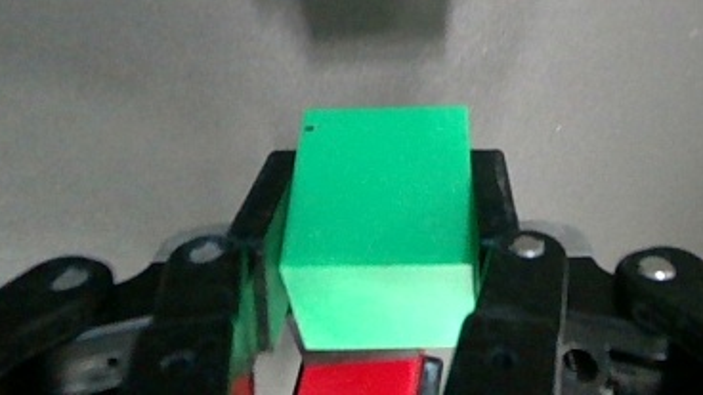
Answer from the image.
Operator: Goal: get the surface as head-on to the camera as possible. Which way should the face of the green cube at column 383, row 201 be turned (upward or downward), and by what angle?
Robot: Turn it 34 degrees down
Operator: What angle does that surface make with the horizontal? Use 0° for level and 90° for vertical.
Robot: 90 degrees
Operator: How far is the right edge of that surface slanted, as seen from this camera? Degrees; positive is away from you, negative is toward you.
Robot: -5
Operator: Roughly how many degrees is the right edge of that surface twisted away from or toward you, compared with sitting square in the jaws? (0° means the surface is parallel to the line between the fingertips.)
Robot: 0 degrees
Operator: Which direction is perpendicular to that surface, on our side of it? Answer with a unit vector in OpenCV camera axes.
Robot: x=-0.10, y=-0.56, z=-0.82
